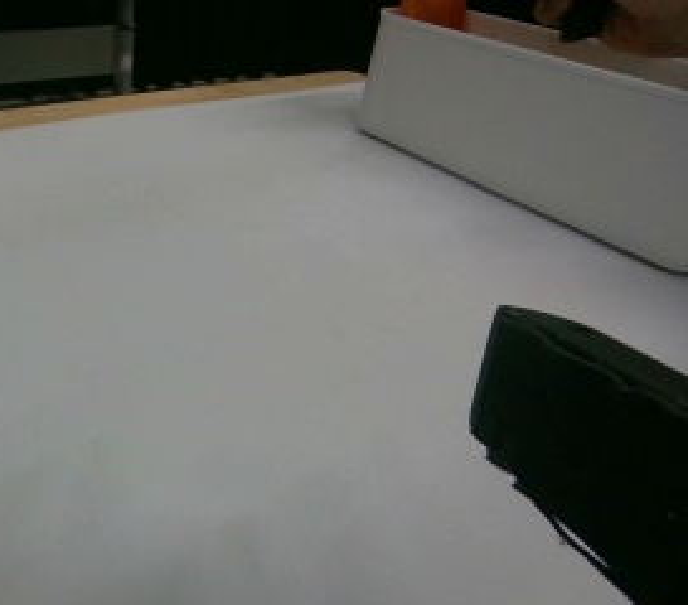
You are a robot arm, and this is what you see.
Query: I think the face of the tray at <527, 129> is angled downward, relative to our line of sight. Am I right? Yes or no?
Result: yes
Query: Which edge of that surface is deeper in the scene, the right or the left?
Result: left
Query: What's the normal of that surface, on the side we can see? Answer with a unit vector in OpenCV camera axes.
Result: (-0.65, 0.33, -0.69)
